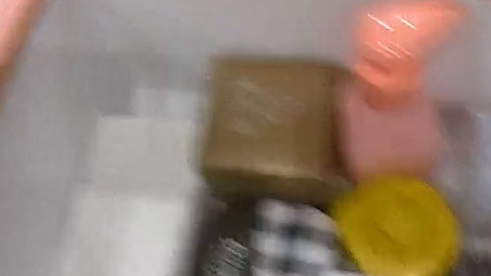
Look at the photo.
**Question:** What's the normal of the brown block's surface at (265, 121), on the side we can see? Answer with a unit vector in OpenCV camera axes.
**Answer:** x=-0.17, y=-0.42, z=-0.89

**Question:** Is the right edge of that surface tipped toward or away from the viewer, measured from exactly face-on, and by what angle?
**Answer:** toward by 9 degrees

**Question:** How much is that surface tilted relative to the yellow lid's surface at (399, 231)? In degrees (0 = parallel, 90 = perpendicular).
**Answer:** 2 degrees

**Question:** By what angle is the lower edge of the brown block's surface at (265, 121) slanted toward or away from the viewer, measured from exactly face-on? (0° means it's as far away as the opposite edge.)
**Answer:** toward by 27 degrees

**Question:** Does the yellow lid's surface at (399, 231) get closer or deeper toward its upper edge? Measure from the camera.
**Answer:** deeper

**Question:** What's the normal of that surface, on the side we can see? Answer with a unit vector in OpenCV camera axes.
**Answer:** x=-0.19, y=-0.44, z=-0.88

